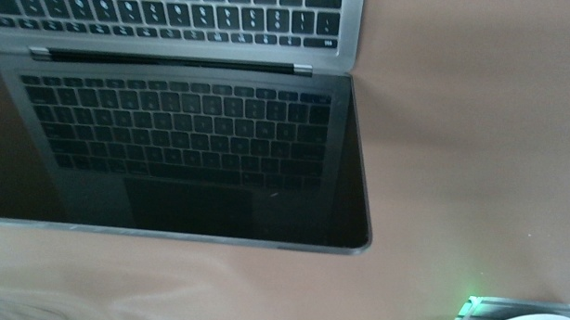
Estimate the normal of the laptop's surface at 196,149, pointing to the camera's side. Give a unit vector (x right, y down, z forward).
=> [0.02, -0.85, -0.52]
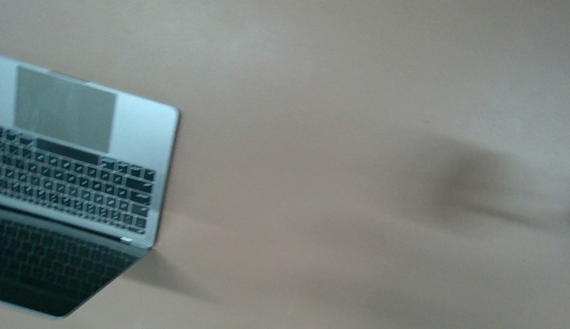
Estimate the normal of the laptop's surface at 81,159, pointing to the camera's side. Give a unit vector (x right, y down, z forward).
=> [-0.06, 0.12, -0.99]
